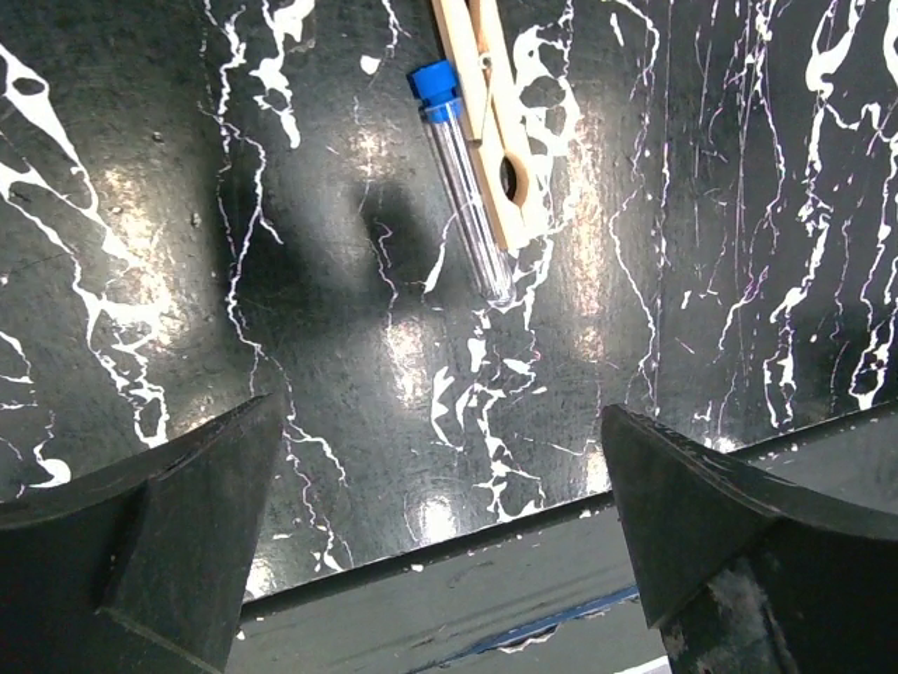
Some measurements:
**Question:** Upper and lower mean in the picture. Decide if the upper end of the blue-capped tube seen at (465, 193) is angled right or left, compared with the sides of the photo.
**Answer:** Left

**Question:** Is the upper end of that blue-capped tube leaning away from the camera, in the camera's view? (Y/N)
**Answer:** N

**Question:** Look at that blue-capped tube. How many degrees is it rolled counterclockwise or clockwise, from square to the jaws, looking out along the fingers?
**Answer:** Counterclockwise by 20 deg

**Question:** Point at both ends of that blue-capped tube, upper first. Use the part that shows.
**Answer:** (425, 66) and (501, 308)

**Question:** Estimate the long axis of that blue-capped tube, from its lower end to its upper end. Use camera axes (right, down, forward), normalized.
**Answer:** x=-0.31, y=-0.82, z=-0.47

